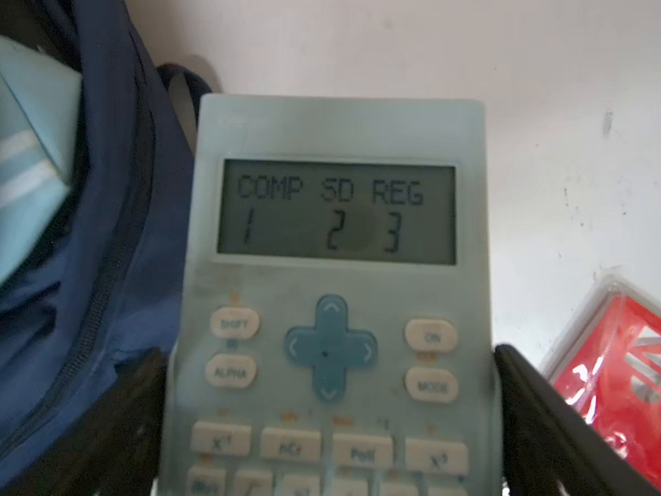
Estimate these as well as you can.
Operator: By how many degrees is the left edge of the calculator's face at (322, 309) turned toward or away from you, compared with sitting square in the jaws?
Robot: Away by 3°
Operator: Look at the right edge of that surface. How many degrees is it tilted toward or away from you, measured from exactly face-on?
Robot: Toward by 3°
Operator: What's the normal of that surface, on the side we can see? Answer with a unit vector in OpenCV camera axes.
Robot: (-0.03, 0.05, -1.00)
